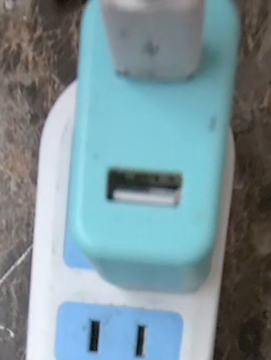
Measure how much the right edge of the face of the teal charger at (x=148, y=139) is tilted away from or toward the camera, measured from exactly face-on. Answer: toward by 3 degrees
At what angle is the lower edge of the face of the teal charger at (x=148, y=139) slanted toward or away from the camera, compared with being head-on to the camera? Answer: toward by 17 degrees
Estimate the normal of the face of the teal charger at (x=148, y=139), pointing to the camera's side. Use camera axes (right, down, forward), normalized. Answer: [-0.08, -0.23, -0.97]
